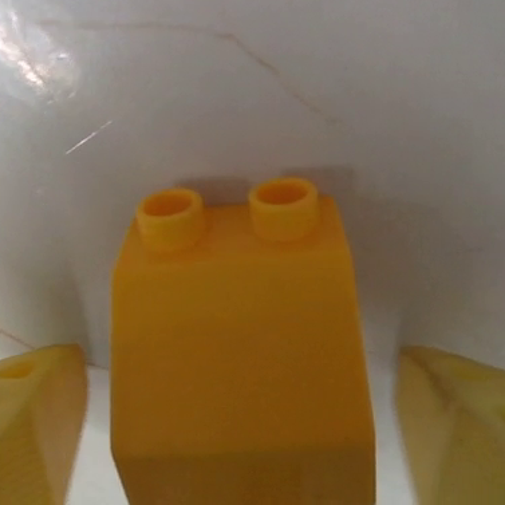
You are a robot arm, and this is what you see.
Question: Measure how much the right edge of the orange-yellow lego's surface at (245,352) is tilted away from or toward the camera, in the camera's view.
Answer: 6° toward

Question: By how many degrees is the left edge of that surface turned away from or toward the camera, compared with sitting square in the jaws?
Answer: 7° away

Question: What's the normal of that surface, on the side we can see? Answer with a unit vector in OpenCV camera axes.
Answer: x=-0.09, y=-0.28, z=-0.96

